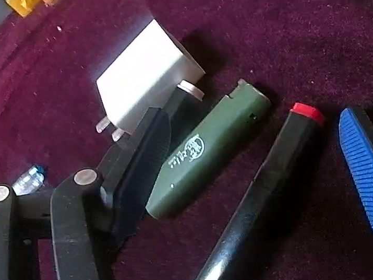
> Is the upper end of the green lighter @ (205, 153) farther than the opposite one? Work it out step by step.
Ends: upper (257, 89); lower (152, 215)
Axis, lower to upper (right, down, forward): x=0.62, y=-0.76, z=-0.21
Result: no
